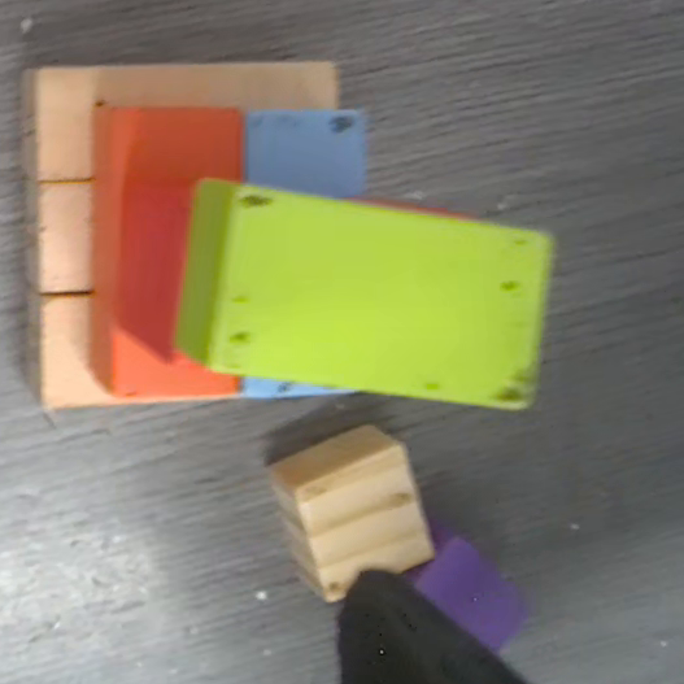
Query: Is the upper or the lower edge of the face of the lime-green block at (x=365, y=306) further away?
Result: Lower.
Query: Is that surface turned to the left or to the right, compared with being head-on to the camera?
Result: Right.
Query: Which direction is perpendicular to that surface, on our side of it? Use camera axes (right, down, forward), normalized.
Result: [0.54, 0.22, -0.81]
